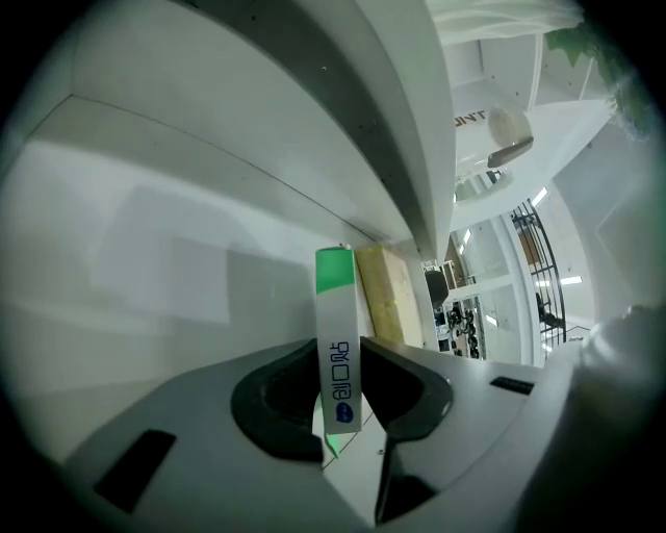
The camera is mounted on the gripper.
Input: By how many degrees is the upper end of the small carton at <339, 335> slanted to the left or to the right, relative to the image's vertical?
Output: 3 deg left.
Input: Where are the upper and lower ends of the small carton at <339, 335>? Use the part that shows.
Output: <335, 247> and <344, 434>
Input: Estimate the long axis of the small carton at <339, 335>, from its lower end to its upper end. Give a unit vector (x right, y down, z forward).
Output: [-0.05, -0.99, 0.12]
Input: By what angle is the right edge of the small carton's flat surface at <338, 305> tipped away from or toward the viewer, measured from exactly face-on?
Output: 2 deg away.
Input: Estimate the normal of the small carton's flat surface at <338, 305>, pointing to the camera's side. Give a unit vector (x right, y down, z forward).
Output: [0.00, -0.14, -0.99]
